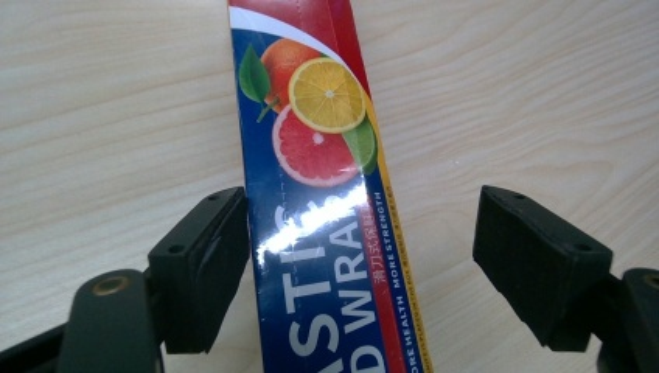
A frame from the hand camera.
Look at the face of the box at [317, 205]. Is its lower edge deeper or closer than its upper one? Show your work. Normal (right, down, forward): x=0.11, y=-0.31, z=-0.94
Result: closer
